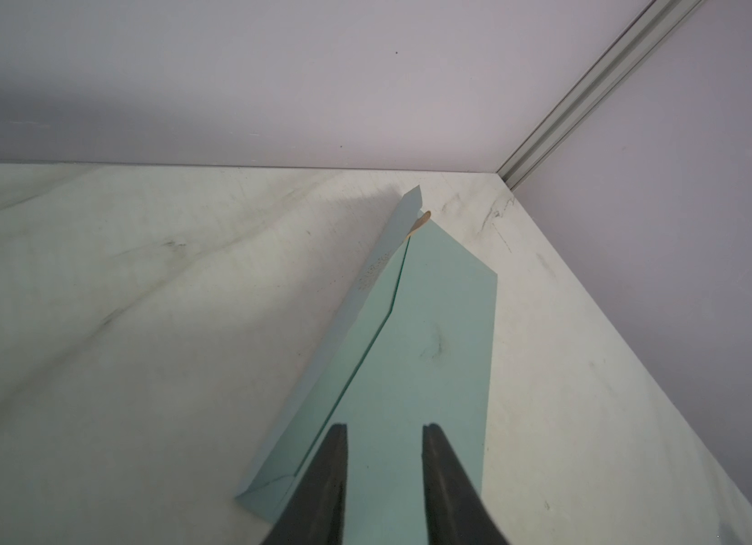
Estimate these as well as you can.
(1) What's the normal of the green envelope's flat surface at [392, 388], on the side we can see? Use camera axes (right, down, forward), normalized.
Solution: x=0.47, y=-0.54, z=-0.70
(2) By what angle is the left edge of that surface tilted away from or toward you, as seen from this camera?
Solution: 32° toward
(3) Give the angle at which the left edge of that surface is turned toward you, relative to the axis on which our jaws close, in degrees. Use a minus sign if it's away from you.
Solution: 30
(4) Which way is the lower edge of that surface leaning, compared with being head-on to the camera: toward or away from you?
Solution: toward
